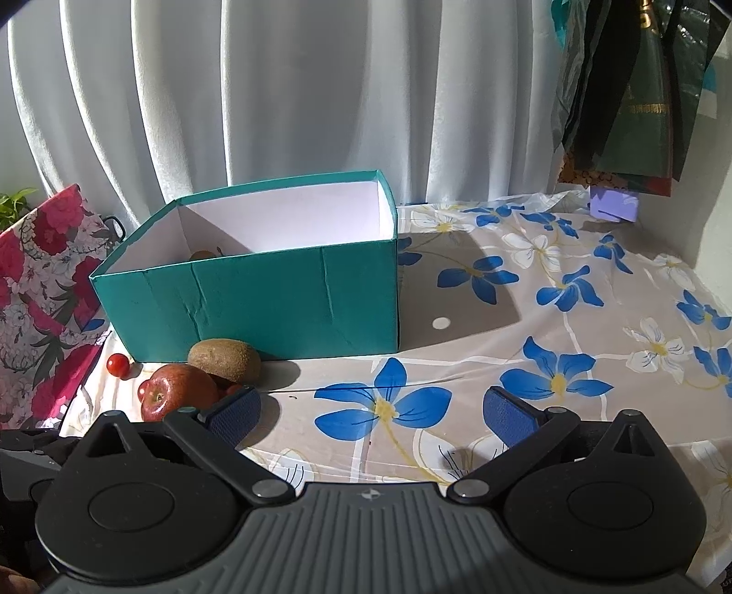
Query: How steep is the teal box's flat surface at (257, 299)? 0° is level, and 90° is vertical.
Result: 90°
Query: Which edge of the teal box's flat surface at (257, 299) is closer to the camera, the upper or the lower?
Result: the upper edge
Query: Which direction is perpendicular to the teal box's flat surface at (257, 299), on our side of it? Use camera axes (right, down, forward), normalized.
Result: (0.04, 0.58, -0.81)
